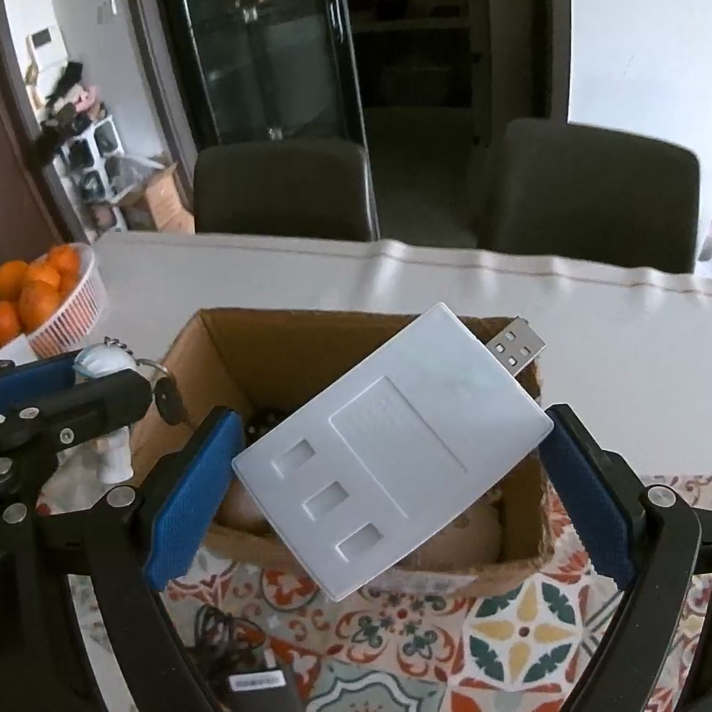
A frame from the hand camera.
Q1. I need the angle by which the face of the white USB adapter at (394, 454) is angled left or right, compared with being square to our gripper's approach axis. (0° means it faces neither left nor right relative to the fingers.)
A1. left by 5°

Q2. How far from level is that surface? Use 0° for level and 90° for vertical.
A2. 24°

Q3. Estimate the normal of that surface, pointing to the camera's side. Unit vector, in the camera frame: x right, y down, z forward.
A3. x=-0.14, y=-0.28, z=-0.95

